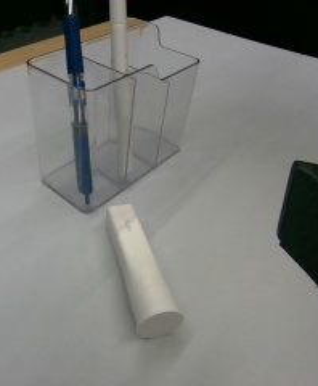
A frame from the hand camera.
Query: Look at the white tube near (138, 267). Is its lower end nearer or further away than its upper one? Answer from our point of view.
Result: Nearer
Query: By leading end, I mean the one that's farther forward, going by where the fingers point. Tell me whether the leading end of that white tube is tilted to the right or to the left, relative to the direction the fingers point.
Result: To the left
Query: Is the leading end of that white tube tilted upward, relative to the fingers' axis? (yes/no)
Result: Yes
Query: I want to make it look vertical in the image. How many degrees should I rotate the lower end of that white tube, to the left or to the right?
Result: Turn it to the left by 21 deg
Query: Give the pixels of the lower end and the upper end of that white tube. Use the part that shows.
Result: (164, 335) and (114, 205)
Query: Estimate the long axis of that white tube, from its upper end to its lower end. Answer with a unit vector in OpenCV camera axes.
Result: [0.34, 0.61, -0.71]
